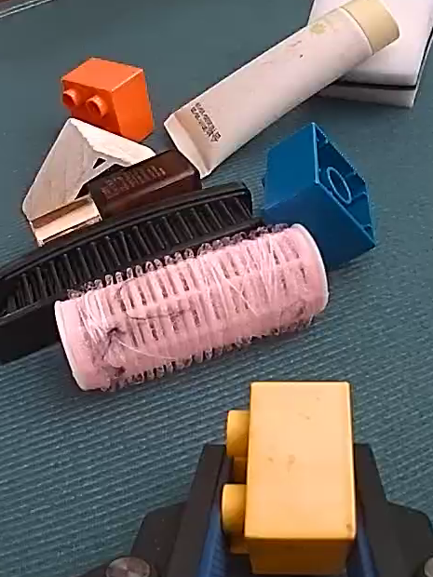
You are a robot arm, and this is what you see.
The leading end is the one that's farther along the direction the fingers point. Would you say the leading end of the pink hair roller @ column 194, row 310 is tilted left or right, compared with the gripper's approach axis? Right.
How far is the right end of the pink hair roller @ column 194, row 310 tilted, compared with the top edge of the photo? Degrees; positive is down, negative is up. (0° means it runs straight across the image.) -19
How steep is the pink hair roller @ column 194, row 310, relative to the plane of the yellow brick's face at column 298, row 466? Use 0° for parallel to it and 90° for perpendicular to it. 0°.
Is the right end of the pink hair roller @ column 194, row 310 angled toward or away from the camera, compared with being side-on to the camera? Away.
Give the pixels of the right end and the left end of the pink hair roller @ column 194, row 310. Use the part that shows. column 324, row 266 and column 65, row 356
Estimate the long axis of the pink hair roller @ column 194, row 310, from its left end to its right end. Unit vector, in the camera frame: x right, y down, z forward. (0.93, -0.31, 0.18)
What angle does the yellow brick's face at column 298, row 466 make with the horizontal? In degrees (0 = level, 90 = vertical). 3°.
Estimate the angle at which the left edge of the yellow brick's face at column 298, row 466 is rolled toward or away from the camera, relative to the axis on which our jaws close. 0°.
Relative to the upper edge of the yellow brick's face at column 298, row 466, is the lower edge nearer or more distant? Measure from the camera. Nearer.
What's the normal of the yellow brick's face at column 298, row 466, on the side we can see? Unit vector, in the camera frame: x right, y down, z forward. (-0.07, -0.65, -0.76)
